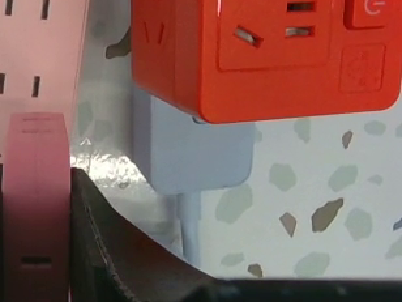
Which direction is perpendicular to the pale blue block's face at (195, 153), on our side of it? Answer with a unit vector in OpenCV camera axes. x=0.40, y=0.30, z=-0.87
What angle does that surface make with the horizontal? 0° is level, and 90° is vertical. 1°
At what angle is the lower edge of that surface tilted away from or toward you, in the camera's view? Away from me by 19°
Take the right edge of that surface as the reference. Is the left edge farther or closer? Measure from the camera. Closer
